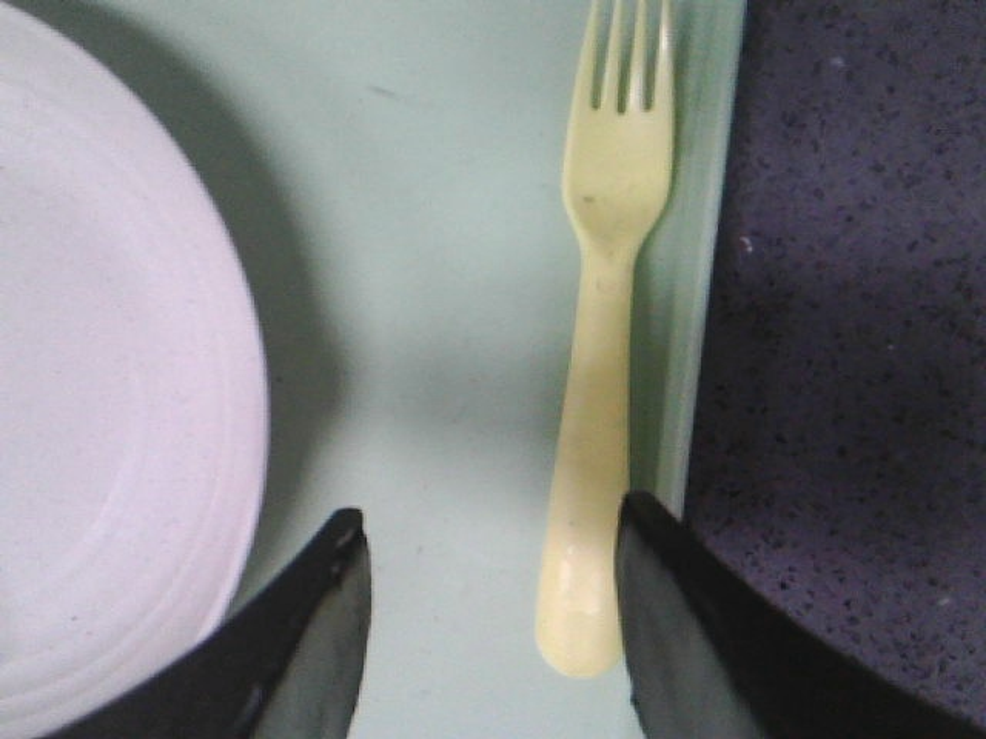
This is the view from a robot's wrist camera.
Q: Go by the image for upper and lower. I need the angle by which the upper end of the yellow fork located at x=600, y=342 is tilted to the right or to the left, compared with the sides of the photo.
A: 5° right
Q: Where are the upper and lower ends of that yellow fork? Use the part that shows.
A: x=631, y=0 and x=572, y=675
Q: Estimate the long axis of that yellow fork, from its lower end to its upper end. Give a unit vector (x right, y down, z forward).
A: x=0.09, y=-1.00, z=-0.03
